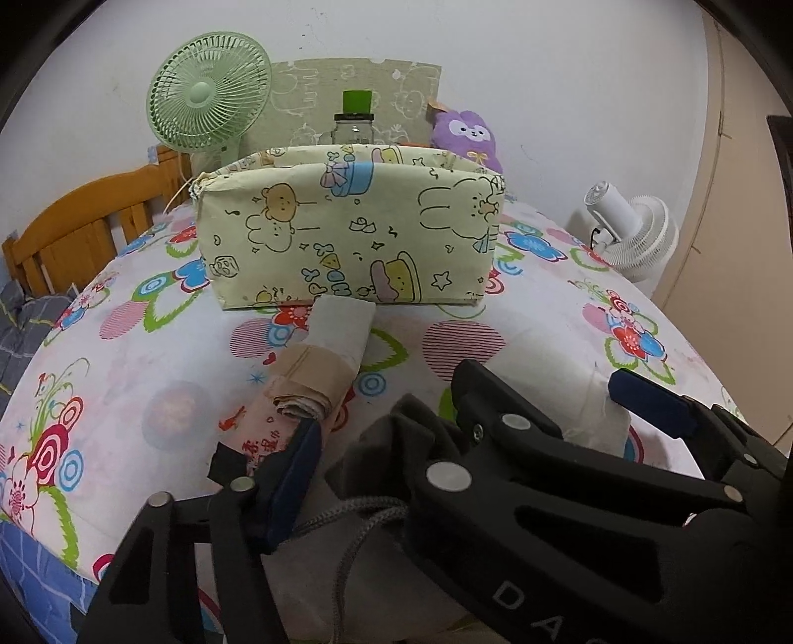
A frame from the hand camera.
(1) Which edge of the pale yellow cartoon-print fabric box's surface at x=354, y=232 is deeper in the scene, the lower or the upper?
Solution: Lower
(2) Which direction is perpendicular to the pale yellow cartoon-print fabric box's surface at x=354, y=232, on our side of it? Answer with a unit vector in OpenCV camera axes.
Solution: [0.09, 0.64, -0.76]
